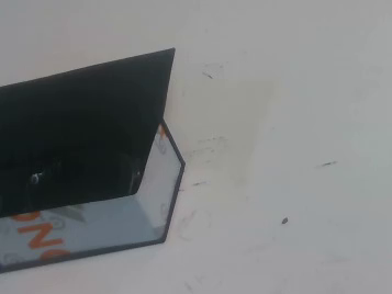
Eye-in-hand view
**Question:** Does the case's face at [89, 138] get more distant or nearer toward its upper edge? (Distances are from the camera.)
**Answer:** more distant

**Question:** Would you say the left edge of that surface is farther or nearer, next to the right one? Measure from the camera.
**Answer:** farther

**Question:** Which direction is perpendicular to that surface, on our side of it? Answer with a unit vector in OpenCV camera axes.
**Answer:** (-0.34, -0.70, -0.63)

